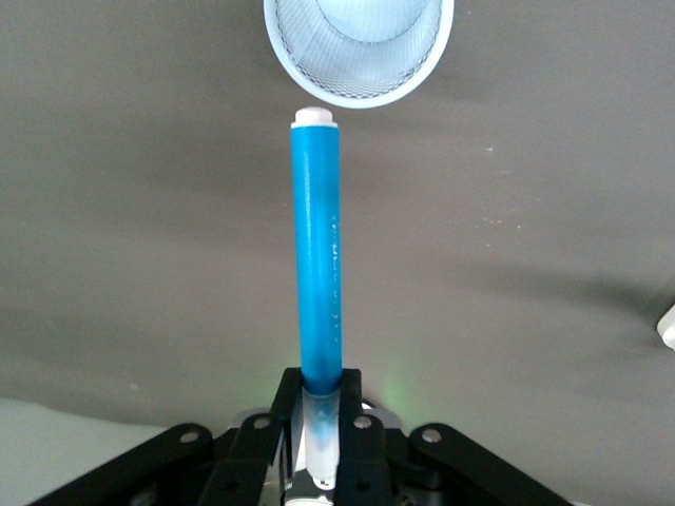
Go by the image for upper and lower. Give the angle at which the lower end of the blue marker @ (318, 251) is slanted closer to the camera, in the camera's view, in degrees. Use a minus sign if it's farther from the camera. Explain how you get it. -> Ends: lower (324, 394); upper (311, 107)
Axis, upper to lower (right, down, forward): (0.03, 0.97, 0.23)
Result: -14
